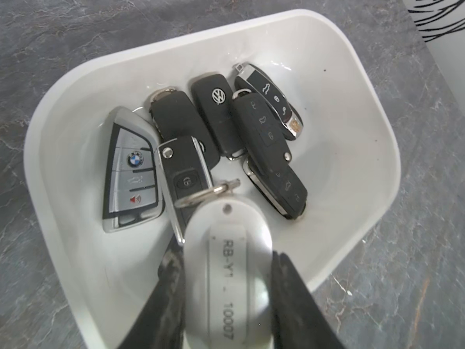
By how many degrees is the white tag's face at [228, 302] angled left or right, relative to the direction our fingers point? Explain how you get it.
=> Normal (right, down, forward): x=-0.01, y=0.11, z=-0.99
Fingers: x=-0.02, y=-0.62, z=0.78
Result: left by 2°
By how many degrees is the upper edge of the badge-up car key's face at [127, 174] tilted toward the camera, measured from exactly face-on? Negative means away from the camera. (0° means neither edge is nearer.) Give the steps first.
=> Normal (right, down, forward): x=0.40, y=-0.10, z=-0.91
Result: -6
